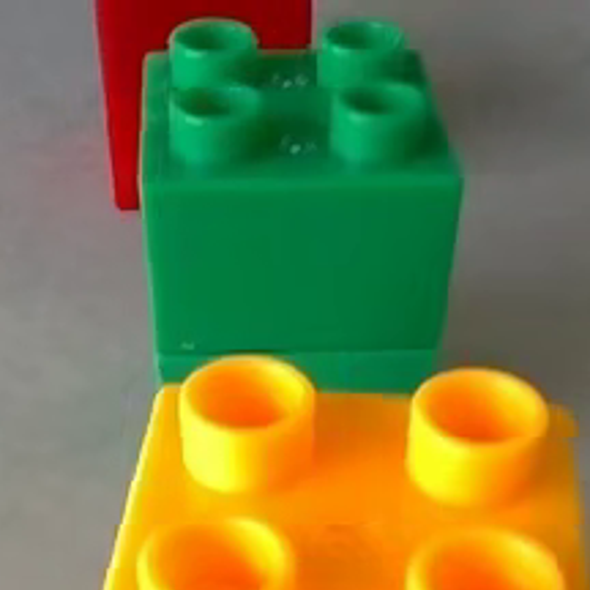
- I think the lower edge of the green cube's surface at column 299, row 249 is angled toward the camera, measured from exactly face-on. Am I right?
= nope
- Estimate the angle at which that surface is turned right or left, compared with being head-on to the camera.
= right by 6°
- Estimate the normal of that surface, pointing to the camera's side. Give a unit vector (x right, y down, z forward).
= [0.09, 0.45, -0.89]
